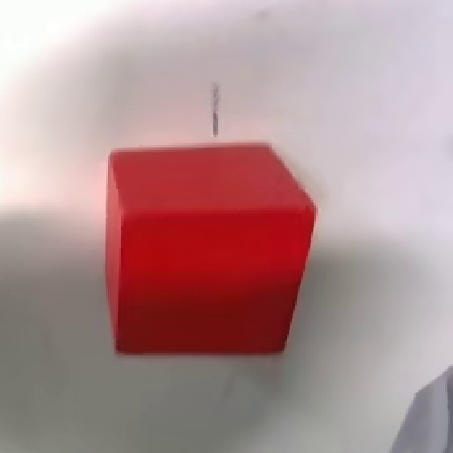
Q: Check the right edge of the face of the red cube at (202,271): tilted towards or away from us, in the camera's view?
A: away
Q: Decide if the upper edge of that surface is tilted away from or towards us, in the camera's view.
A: towards
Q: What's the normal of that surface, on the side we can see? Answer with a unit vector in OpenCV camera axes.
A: [0.21, 0.39, -0.90]
